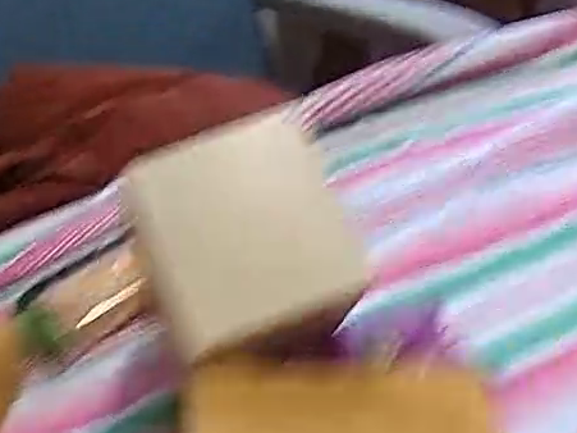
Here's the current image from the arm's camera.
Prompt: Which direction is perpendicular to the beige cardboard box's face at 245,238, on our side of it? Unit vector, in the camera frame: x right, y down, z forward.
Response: (0.14, -0.36, -0.92)

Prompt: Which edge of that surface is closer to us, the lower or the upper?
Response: Lower.

